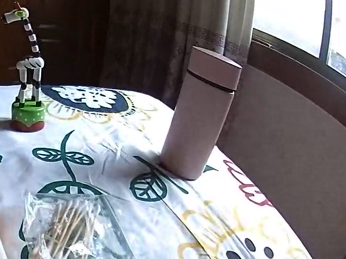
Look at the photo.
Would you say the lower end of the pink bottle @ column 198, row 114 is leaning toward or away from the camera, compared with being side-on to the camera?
away from the camera
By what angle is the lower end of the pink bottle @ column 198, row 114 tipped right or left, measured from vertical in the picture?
20 degrees left
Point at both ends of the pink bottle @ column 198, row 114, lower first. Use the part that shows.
column 174, row 175 and column 218, row 53
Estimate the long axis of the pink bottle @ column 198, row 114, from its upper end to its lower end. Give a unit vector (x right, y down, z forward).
[-0.36, 0.87, 0.35]
